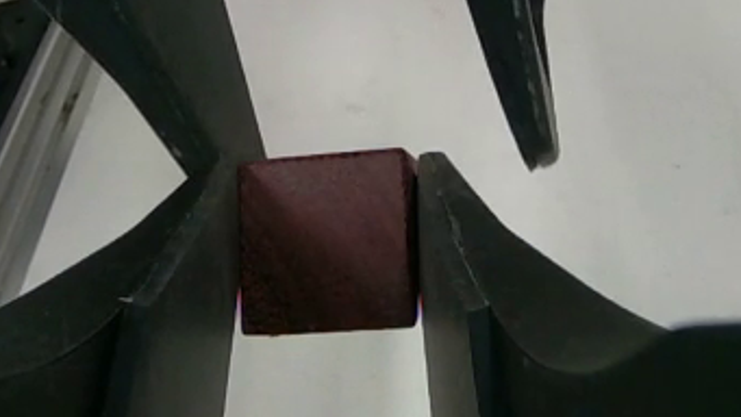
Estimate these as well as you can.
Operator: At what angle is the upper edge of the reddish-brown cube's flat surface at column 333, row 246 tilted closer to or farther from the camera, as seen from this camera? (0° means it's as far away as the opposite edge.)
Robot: 2° farther from the camera
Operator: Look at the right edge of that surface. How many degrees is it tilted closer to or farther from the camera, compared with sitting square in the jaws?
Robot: 7° closer to the camera
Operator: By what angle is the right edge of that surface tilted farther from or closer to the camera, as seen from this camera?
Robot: 9° closer to the camera
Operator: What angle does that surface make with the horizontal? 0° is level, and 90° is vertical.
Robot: 34°
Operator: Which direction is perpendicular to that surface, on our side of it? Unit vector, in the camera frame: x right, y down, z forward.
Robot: [-0.12, -0.08, -0.99]
